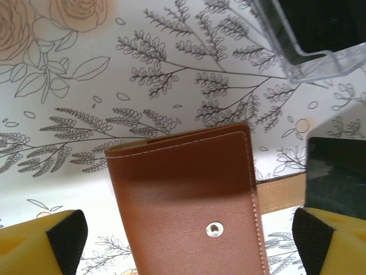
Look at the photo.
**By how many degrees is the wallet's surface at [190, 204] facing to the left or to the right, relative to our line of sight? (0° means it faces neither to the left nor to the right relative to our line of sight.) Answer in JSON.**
{"direction": "right", "degrees": 7}

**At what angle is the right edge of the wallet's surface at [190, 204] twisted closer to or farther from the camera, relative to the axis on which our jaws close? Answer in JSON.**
{"direction": "farther", "degrees": 6}

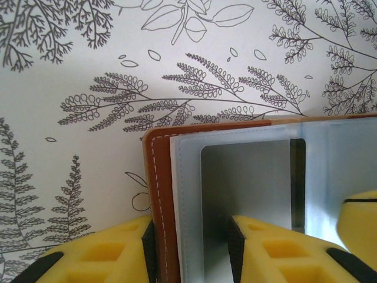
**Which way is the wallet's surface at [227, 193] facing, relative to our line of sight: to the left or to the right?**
right

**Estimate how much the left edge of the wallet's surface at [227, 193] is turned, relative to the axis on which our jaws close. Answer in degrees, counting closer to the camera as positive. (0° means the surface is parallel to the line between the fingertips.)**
22

